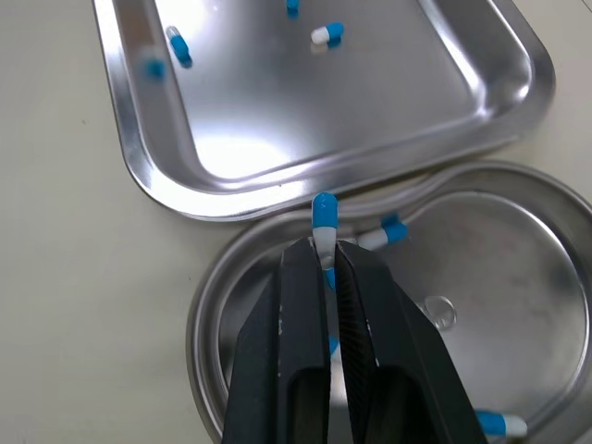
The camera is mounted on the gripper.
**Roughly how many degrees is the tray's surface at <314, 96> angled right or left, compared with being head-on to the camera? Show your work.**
Normal (right, down, forward): [0.02, -0.34, -0.94]
Result: right by 4 degrees

